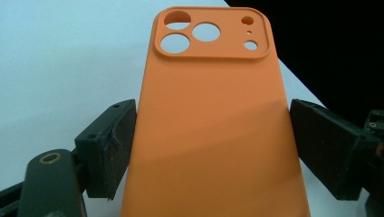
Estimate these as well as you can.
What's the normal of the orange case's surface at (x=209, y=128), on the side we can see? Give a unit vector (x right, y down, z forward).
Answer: [0.01, -0.39, -0.92]
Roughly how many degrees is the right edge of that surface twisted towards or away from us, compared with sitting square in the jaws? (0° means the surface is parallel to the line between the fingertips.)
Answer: Away from us by 1 degree
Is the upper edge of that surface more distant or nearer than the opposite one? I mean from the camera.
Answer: More distant
